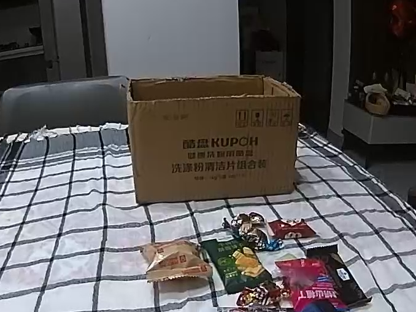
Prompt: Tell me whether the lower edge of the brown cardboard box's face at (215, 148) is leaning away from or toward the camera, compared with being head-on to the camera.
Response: away

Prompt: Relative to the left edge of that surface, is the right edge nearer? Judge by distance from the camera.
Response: no

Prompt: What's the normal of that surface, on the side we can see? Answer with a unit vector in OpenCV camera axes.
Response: x=0.17, y=0.40, z=-0.90

